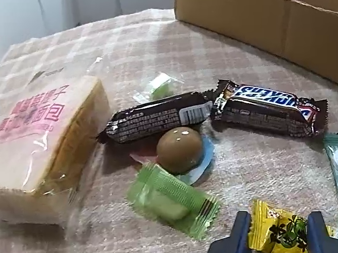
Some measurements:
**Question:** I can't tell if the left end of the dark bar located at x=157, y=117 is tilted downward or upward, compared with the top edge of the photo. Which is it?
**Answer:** Down.

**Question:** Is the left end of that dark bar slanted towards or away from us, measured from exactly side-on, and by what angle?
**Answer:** 2° towards.

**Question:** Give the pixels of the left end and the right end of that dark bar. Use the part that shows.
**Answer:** x=100, y=135 and x=216, y=102

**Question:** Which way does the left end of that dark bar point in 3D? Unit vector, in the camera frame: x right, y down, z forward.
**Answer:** [-0.97, 0.25, -0.07]

